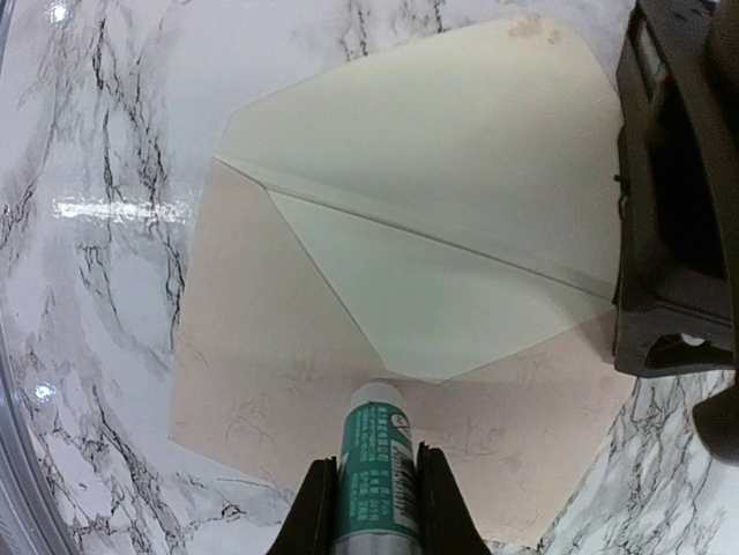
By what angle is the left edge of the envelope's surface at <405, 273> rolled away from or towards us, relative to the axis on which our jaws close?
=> away from us by 6 degrees
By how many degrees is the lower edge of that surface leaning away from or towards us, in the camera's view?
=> away from us by 11 degrees
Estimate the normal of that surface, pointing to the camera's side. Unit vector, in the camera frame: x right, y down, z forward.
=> [-0.07, 0.20, -0.98]
